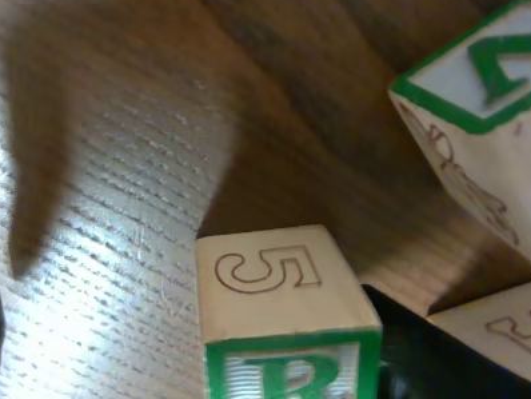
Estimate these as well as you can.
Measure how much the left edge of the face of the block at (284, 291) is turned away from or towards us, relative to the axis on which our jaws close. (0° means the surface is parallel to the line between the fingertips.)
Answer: 9° away.
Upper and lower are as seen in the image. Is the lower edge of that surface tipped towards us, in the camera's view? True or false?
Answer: True.
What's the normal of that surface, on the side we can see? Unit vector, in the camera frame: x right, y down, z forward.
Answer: (-0.05, -0.85, -0.53)
